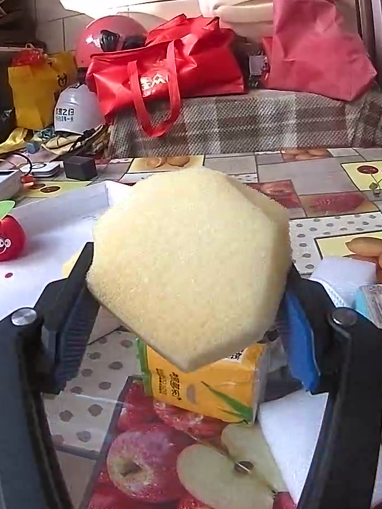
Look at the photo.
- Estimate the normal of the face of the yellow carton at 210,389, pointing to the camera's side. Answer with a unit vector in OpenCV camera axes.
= (-0.42, 0.33, -0.85)
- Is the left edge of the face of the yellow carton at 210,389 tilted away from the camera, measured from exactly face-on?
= yep
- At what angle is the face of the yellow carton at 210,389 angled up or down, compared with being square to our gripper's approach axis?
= 9 deg up
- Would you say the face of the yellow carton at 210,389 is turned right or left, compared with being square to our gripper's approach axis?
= left
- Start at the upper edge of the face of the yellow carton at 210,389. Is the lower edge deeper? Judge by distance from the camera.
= yep
